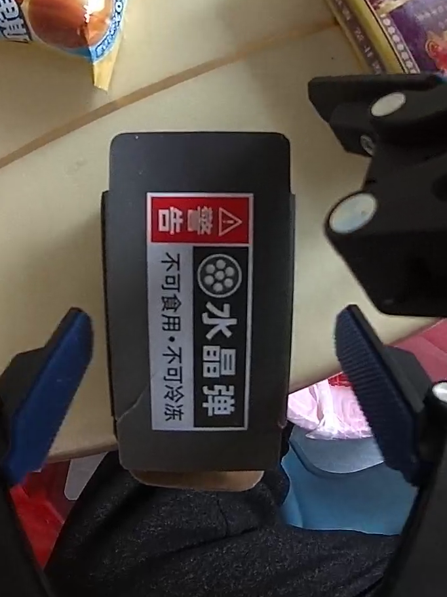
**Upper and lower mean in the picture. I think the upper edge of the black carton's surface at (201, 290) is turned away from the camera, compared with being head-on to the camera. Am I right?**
no

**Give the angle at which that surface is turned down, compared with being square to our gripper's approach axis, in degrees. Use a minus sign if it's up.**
-14

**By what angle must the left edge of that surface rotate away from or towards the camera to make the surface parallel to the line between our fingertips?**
turn it towards the camera by 1 degree

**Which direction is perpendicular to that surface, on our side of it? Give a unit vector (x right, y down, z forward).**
x=0.02, y=0.23, z=-0.97

